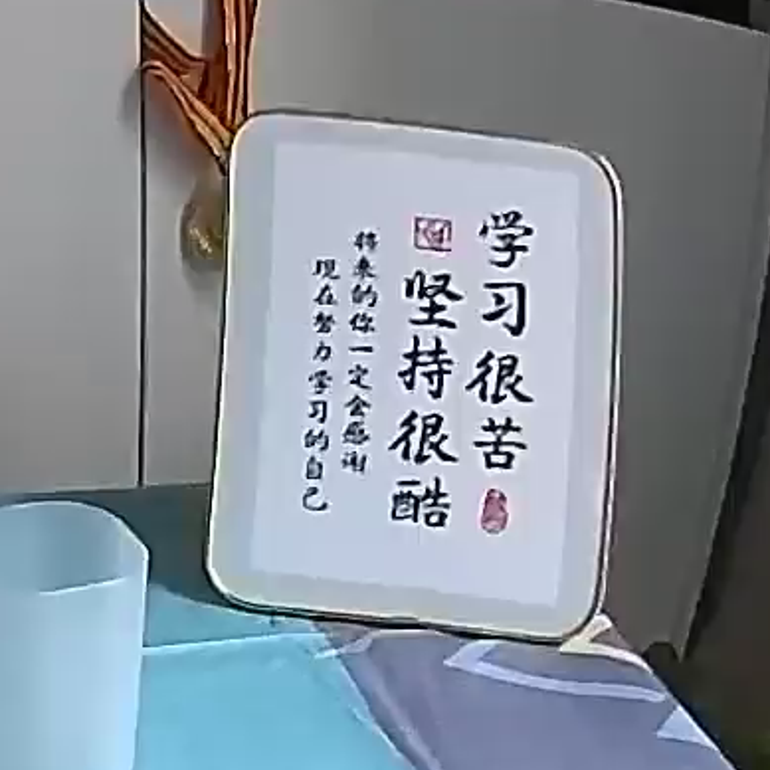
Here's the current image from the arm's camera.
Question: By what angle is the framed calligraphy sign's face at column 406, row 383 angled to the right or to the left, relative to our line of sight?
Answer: right by 7°

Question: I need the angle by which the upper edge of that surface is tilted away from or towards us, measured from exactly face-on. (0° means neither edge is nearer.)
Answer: away by 7°

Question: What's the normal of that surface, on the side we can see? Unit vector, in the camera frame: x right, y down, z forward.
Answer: (0.10, -0.12, -0.99)

